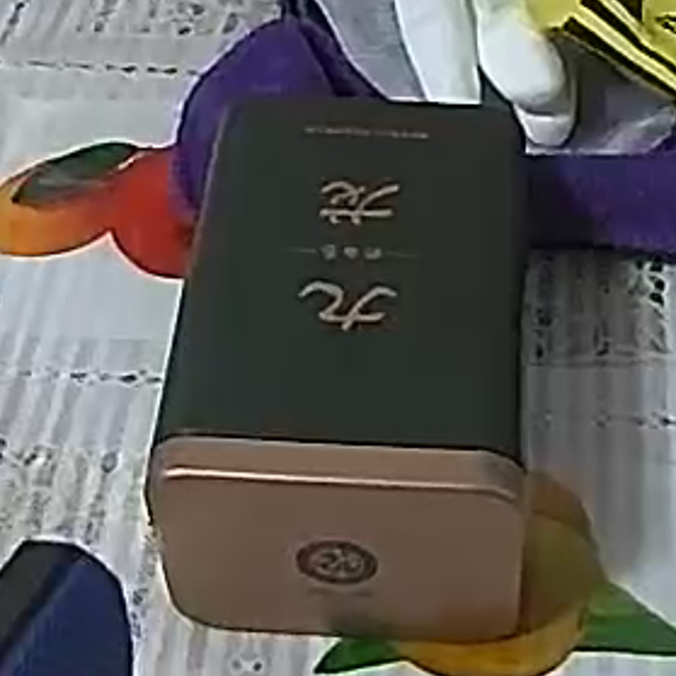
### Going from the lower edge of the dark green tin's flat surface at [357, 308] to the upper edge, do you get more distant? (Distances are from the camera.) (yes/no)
yes

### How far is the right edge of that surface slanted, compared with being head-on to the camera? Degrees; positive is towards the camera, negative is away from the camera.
2

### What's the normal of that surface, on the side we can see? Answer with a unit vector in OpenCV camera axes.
(-0.04, -0.64, -0.77)

